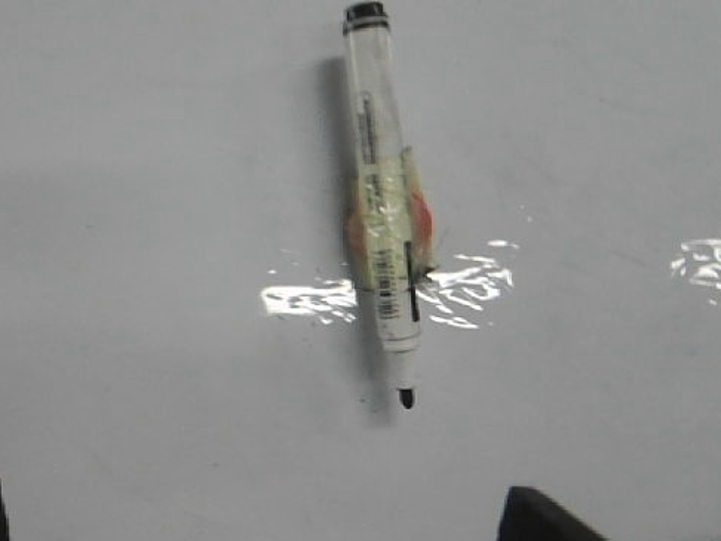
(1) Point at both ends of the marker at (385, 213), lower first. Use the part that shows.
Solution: (406, 408) and (364, 2)
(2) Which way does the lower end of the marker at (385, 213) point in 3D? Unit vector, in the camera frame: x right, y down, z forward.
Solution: (0.11, 0.99, 0.06)
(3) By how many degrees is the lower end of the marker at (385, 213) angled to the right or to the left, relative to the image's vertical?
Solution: 6 degrees right
